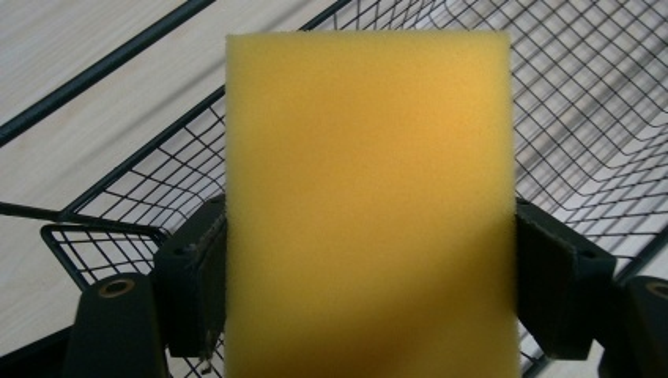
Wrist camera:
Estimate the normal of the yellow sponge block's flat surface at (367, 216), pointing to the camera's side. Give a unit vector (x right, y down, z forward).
(0.01, 0.02, -1.00)

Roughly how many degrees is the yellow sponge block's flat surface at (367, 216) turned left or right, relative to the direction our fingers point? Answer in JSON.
{"direction": "none", "degrees": 0}

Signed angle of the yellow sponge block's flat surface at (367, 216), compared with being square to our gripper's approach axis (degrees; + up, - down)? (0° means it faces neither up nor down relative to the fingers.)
16

